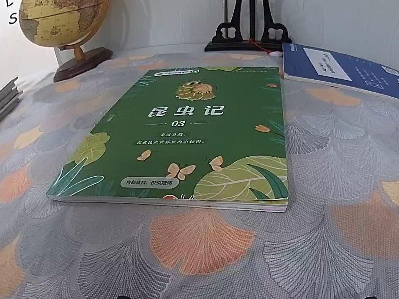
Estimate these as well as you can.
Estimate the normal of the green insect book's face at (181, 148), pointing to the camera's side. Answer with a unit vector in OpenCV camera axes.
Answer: (-0.12, -0.80, -0.59)
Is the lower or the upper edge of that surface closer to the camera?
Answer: The lower edge.
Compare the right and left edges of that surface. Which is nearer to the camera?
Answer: The right edge.
